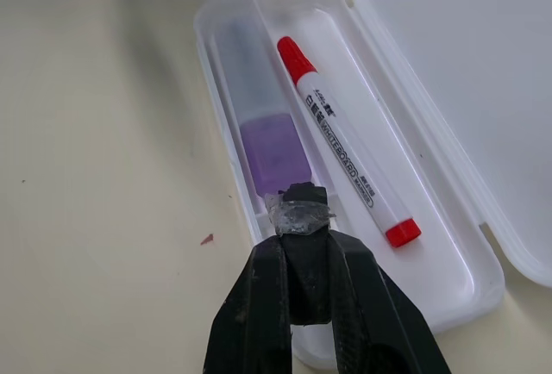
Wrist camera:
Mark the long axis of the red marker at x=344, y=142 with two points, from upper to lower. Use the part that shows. x=281, y=39 and x=405, y=243
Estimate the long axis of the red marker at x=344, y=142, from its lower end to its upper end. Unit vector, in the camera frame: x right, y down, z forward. [-0.42, -0.83, 0.36]
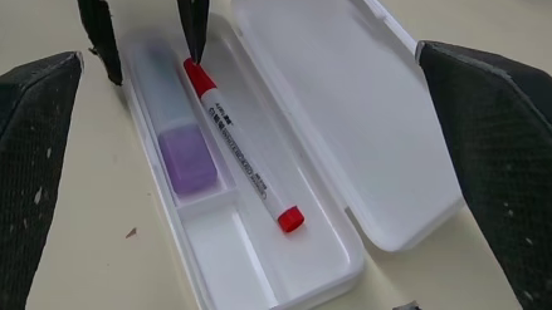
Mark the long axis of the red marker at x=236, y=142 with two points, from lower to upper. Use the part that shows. x=290, y=232 and x=186, y=59
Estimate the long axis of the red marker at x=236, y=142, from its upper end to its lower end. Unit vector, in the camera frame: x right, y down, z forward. [0.52, 0.79, -0.32]
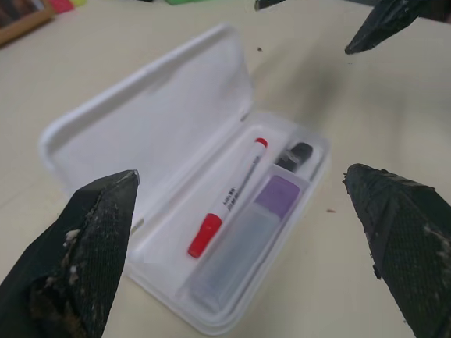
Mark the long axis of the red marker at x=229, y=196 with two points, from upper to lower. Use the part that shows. x=264, y=139 and x=192, y=256
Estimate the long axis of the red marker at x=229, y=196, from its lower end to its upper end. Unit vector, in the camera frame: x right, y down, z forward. [0.42, -0.62, 0.66]
